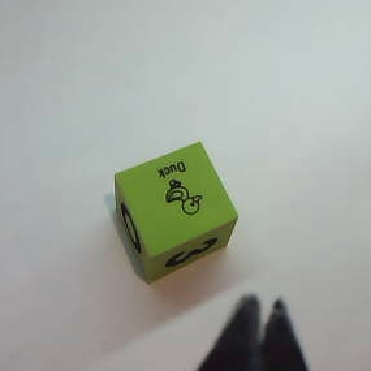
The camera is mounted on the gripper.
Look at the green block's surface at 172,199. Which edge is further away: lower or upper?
Upper.
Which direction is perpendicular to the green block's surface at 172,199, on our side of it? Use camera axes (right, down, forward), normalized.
(0.10, -0.37, -0.92)
